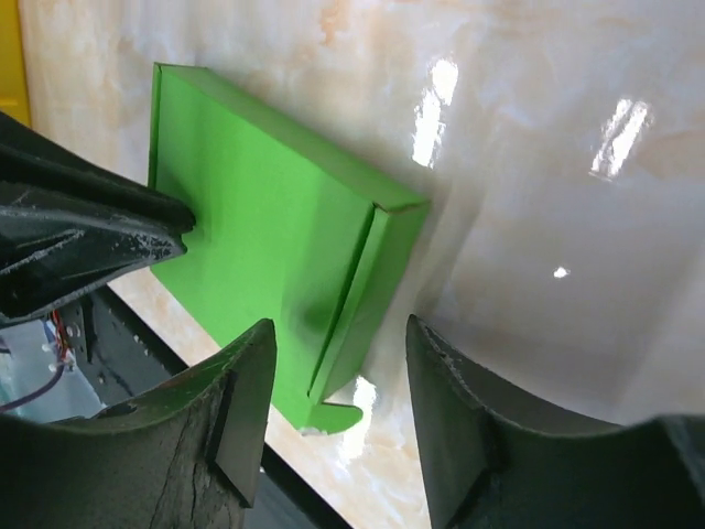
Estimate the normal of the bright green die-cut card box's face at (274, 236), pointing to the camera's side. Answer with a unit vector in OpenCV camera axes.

[-0.65, 0.23, -0.73]

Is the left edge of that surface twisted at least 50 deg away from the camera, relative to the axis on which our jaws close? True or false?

False

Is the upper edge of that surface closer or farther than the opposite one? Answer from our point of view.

Closer

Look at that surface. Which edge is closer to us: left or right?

Right

